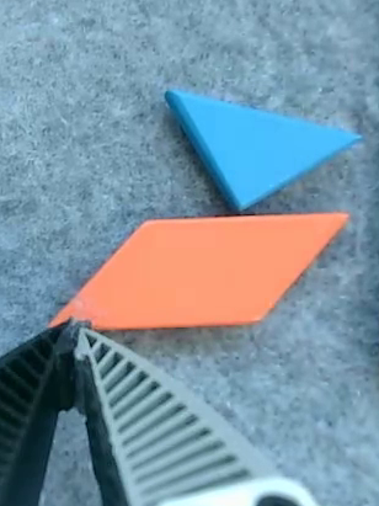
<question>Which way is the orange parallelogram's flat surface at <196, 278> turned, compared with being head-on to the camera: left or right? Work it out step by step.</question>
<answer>Normal (right, down, forward): [0.15, -0.09, -0.98]
Result: Right</answer>
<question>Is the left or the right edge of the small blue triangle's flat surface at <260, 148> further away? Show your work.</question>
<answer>Normal (right, down, forward): [0.14, -0.04, -0.99]
Result: The right edge</answer>
